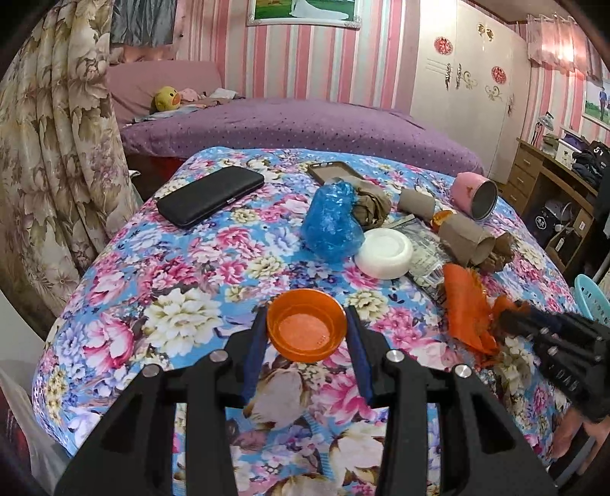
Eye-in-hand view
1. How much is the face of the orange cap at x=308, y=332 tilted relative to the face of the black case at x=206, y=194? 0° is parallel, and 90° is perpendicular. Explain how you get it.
Normal (right, down, forward): (0.11, -0.64, -0.76)
Other normal: (0.14, -0.72, -0.68)
Result: 6 deg.
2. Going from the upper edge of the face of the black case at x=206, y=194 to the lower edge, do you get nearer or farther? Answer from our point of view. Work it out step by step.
Normal (right, down, forward): (0.14, -0.72, -0.68)
Result: Nearer.
